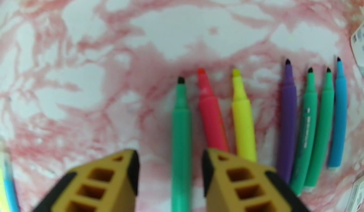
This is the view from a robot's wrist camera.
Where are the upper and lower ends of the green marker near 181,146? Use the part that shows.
181,77 and 180,211
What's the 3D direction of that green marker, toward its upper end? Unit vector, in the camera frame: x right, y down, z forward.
x=-0.01, y=-0.99, z=0.13
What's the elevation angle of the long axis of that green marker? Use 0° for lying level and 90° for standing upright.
1°
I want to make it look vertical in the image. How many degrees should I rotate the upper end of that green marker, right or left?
0°
